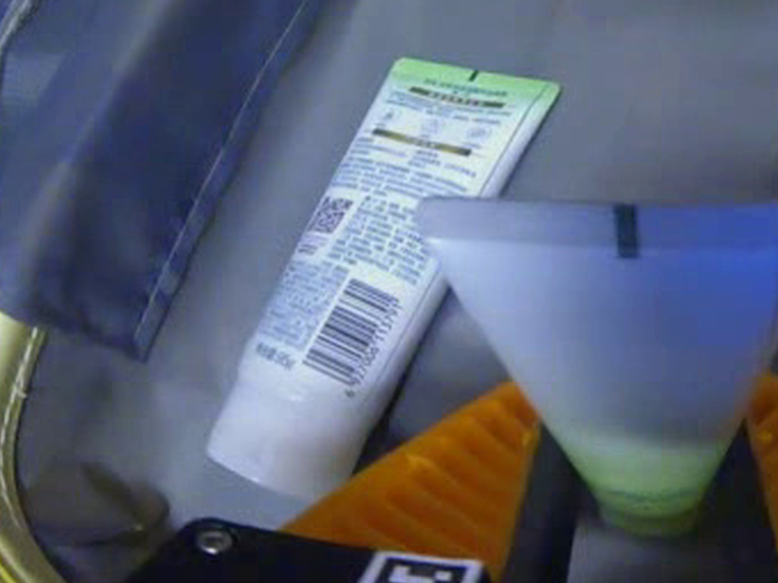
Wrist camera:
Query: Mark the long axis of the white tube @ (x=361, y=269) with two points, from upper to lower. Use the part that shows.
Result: (x=467, y=47) and (x=272, y=490)
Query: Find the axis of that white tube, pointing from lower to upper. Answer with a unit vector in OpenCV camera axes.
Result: (0.36, -0.91, 0.19)
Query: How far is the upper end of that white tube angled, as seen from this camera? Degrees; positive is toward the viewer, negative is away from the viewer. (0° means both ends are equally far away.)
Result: -14
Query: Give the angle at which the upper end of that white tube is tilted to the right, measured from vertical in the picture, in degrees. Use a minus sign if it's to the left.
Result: 24
